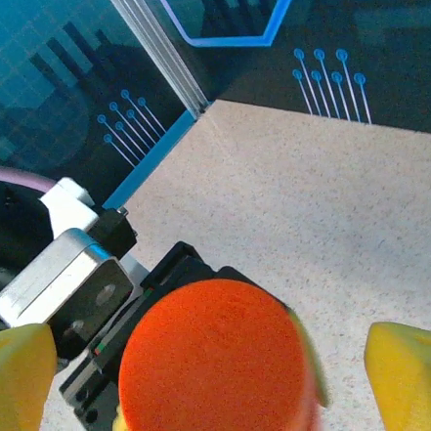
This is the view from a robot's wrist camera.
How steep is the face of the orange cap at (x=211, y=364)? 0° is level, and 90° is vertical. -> 18 degrees
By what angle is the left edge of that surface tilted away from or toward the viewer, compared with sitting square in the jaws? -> 10 degrees away
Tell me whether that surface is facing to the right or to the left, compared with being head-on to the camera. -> left
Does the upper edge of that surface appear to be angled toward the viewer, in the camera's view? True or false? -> false
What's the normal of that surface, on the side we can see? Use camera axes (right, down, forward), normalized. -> (-0.16, -0.61, -0.77)
